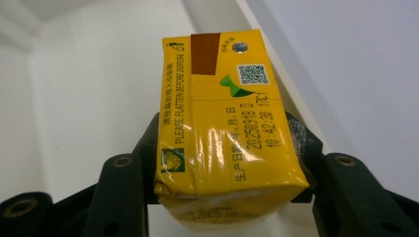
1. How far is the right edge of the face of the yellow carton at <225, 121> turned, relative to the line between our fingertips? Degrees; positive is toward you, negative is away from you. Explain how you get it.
Normal (right, down, forward): (-0.06, -0.46, -0.88)
Line between the fingertips: (1.00, 0.01, 0.01)
Result: 4
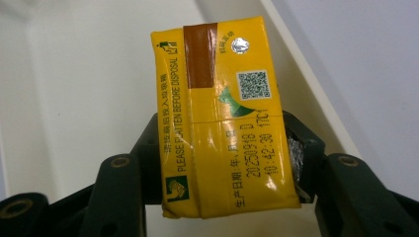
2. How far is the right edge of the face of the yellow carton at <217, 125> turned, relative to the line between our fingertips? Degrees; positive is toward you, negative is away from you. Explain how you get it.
Normal (right, down, forward): (-0.04, -0.19, -0.98)
Line between the fingertips: (1.00, 0.01, 0.01)
Result: 3
